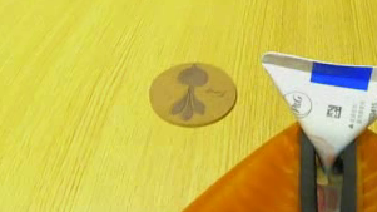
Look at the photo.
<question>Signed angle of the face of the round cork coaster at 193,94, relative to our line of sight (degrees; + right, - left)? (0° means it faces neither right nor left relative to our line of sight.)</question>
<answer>-9</answer>
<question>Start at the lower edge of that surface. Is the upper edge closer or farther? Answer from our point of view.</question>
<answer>Farther</answer>
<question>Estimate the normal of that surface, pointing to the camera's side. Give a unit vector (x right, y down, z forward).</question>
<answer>[-0.14, -0.56, -0.82]</answer>
